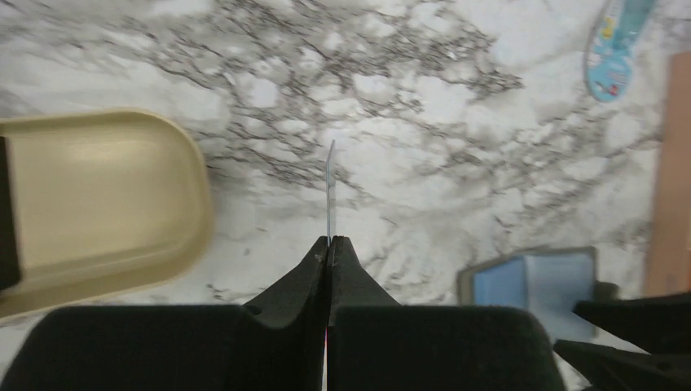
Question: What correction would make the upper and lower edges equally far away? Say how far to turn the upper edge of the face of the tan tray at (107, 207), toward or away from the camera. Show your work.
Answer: Normal (right, down, forward): x=0.39, y=0.13, z=-0.91
Result: Turn it 9 degrees away from the camera.

